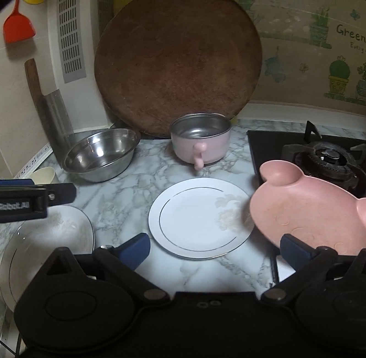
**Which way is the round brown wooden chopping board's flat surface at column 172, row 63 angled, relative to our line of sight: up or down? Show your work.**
Normal (right, down, forward): (-0.04, 0.65, -0.76)
Result: Down.

